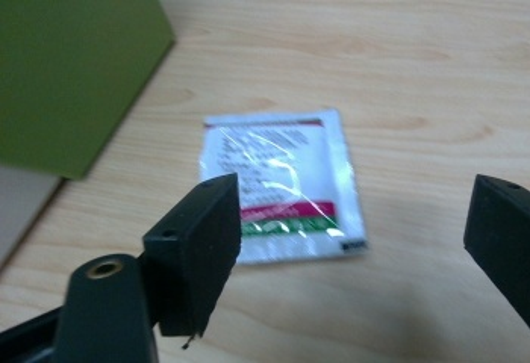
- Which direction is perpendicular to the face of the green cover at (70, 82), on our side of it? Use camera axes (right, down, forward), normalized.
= (0.95, 0.10, -0.30)
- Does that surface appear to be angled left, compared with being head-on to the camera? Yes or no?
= No.
